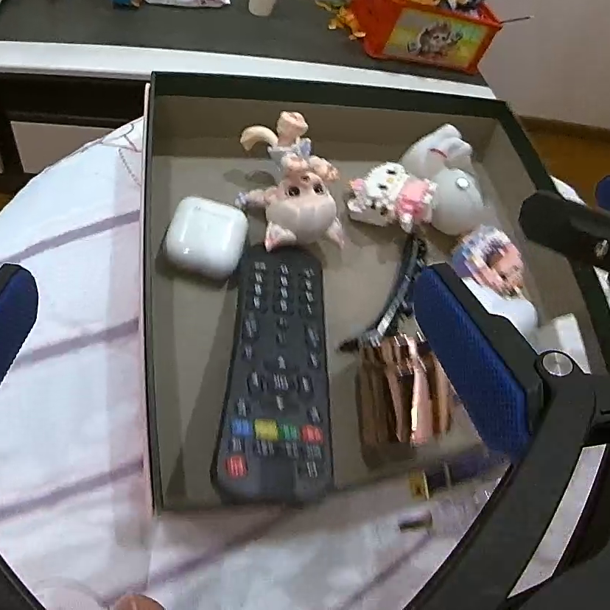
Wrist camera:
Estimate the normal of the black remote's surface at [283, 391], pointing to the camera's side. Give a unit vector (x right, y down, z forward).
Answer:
(0.21, -0.68, -0.70)
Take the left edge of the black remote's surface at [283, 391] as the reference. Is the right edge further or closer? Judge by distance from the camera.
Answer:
Further.
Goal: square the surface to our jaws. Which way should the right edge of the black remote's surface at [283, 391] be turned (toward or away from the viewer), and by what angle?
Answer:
Turn it 5 degrees toward the viewer.
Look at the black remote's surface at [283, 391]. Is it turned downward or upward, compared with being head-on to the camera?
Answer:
Up.
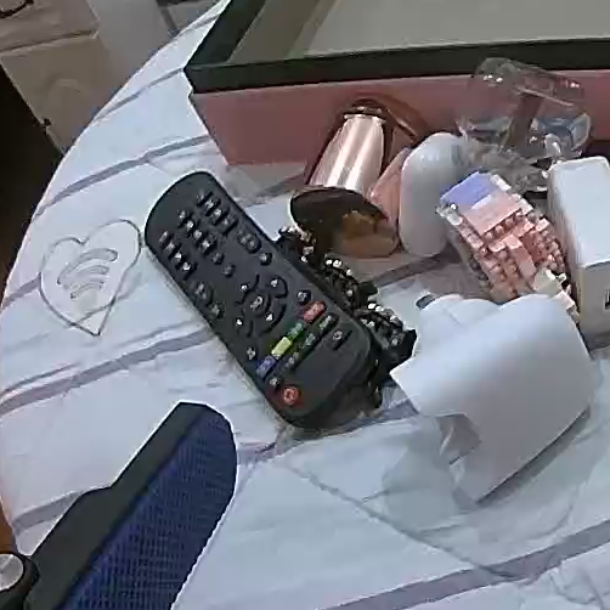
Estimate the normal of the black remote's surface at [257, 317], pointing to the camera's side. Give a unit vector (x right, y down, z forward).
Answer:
(-0.51, -0.42, -0.75)
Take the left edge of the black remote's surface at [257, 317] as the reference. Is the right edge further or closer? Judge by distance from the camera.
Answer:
Closer.
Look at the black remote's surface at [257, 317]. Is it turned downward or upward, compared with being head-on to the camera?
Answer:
Up.
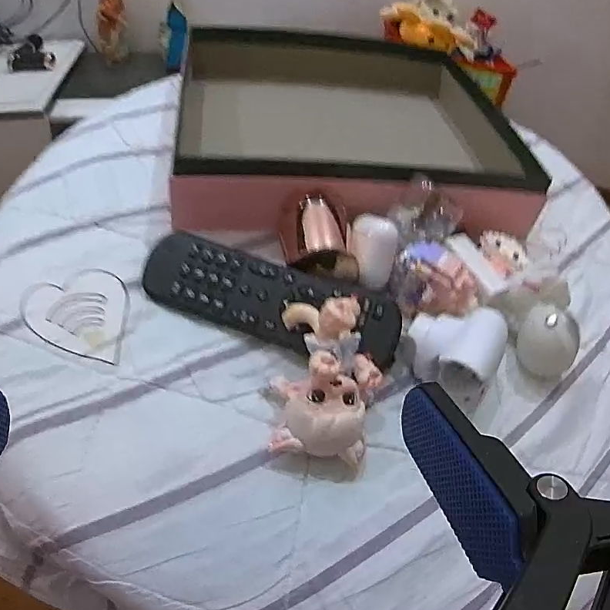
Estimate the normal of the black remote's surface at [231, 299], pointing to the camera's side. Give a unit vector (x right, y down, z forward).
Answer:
(0.02, -0.37, -0.93)
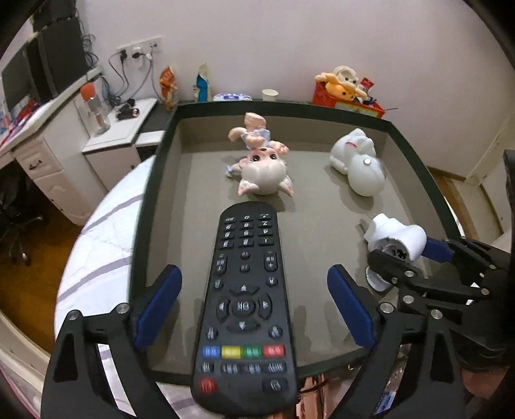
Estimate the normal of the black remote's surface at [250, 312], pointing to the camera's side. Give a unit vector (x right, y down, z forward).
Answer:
(-0.02, -0.82, -0.57)
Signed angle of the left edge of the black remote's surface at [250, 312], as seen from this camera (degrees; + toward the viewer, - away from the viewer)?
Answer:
-2
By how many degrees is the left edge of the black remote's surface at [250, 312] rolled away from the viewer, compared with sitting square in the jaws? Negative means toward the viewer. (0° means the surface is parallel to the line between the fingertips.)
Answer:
2
